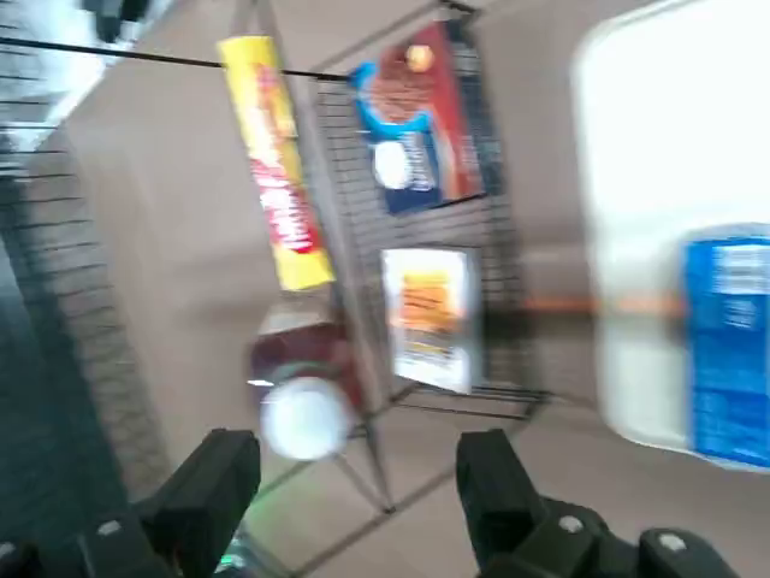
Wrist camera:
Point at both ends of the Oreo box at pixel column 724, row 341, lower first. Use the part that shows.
column 729, row 462 and column 718, row 226
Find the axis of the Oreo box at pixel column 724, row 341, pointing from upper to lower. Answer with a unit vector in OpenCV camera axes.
x=0.16, y=0.98, z=0.14
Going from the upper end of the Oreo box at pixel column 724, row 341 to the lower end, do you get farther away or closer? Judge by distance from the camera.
farther away
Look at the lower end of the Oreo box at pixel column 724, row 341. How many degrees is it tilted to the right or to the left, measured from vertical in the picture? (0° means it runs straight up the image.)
to the right by 3 degrees
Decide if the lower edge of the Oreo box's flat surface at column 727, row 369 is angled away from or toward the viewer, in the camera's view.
away from the viewer
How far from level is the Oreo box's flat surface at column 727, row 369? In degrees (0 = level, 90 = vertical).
9 degrees
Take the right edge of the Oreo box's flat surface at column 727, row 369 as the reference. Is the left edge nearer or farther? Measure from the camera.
farther
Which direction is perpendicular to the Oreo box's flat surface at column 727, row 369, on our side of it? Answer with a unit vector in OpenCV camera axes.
x=-0.75, y=0.23, z=-0.63
